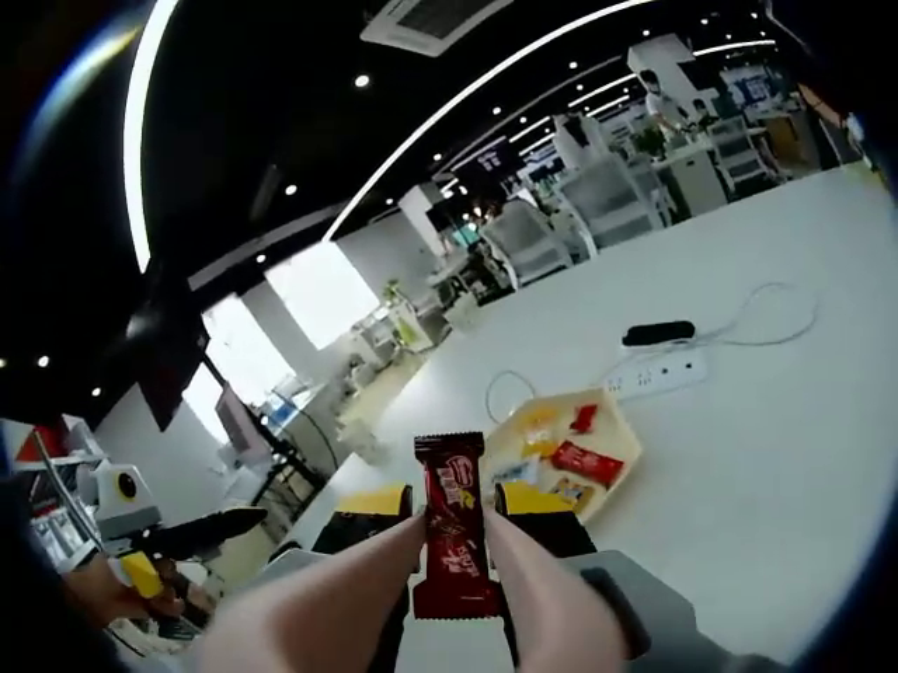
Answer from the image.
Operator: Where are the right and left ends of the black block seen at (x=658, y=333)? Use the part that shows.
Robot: (x=695, y=328) and (x=621, y=338)
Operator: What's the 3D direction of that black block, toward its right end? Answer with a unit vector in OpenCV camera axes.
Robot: [0.53, -0.13, -0.84]
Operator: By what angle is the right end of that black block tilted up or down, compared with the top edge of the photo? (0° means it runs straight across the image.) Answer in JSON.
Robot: {"direction": "up", "degrees": 8}
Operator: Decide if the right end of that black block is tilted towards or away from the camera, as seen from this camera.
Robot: towards
